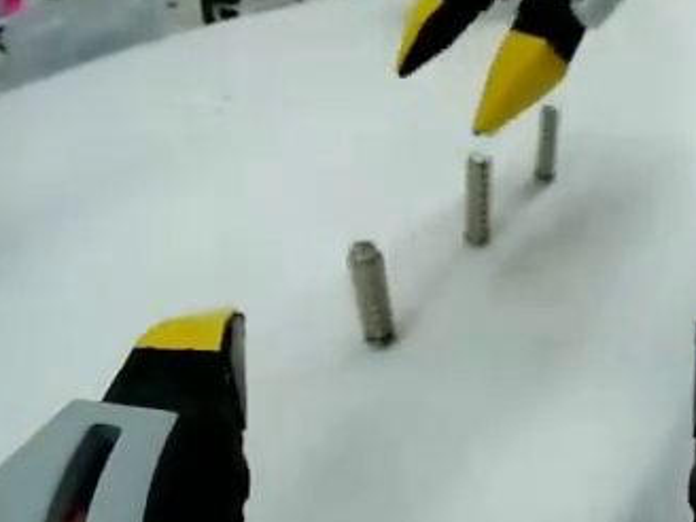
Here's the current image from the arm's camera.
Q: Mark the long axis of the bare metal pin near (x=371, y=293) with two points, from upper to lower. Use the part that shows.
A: (x=362, y=241) and (x=382, y=345)
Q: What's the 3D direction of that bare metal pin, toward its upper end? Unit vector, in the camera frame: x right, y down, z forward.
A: (-0.14, -0.76, -0.64)
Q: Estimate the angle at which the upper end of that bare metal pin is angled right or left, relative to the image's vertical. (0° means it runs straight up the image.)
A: Left by 11°
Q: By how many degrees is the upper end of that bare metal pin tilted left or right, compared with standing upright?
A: Right by 1°
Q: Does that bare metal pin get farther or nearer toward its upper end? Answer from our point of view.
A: Nearer
